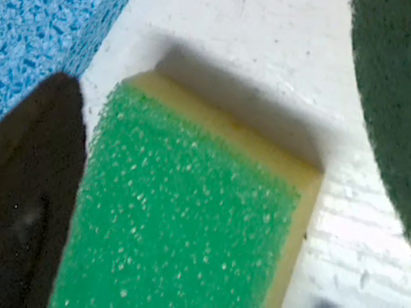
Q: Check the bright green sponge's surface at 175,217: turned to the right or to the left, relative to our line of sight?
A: to the left
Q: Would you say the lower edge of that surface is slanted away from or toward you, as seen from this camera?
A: away from me
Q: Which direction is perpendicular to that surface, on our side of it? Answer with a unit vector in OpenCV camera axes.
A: [-0.51, 0.31, -0.80]
